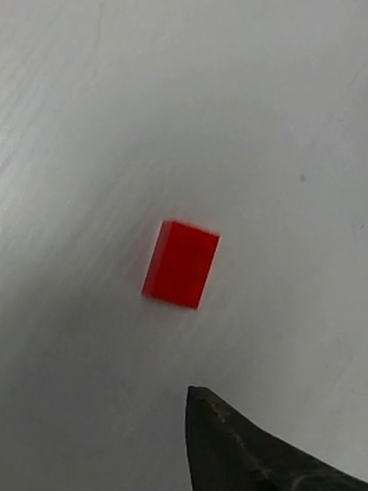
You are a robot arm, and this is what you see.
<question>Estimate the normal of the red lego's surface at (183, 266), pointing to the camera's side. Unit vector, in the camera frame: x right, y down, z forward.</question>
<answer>(0.27, 0.05, -0.96)</answer>
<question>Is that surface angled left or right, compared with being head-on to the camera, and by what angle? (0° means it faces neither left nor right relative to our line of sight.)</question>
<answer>right by 16 deg</answer>
